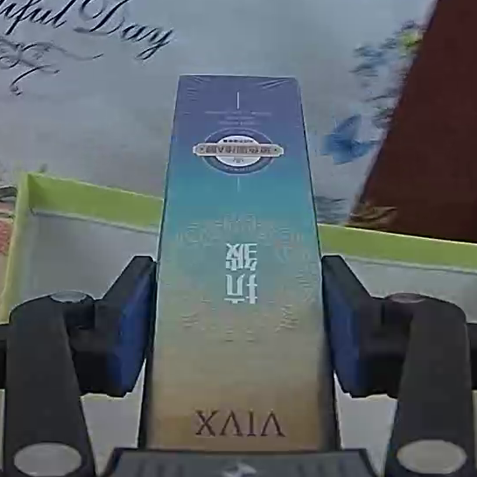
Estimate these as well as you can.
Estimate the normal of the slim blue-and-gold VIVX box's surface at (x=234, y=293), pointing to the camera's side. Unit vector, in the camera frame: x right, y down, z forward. [0.04, -0.60, -0.80]
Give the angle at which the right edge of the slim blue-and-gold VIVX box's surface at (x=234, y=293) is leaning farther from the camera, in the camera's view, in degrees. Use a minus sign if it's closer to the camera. 2
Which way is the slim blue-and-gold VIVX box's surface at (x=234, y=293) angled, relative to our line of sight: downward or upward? up
